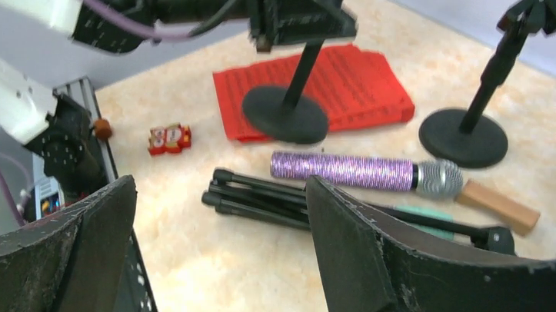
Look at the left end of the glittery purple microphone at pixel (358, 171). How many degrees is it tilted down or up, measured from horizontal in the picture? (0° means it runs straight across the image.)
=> 7° up
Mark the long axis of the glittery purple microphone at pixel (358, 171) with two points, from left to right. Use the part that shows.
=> (271, 161) and (462, 183)
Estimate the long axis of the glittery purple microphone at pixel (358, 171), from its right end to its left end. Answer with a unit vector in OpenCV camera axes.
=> x=-0.98, y=-0.11, z=0.19
